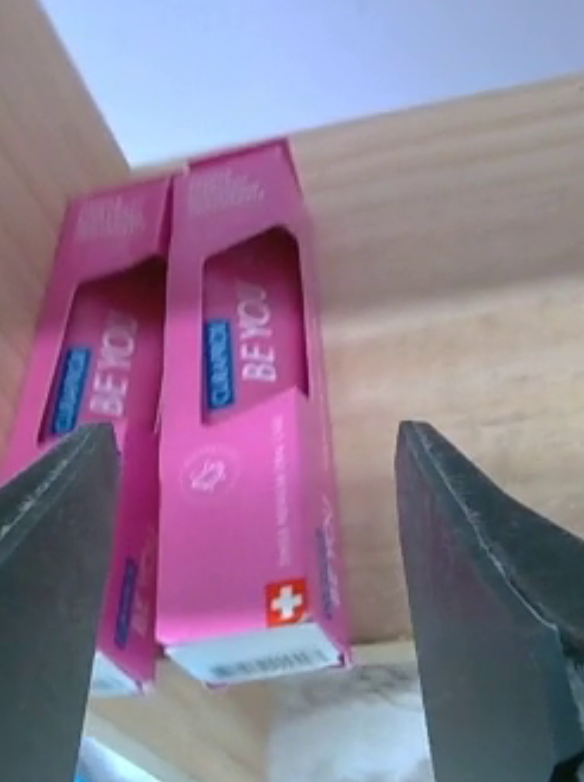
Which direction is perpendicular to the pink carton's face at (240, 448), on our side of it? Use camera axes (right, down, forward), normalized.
[-0.25, -0.56, -0.79]
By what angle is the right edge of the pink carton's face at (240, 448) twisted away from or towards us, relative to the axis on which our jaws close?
14 degrees towards.
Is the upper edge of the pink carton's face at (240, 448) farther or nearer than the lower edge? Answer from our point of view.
Farther.
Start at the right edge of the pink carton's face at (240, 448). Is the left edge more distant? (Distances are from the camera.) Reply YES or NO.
YES
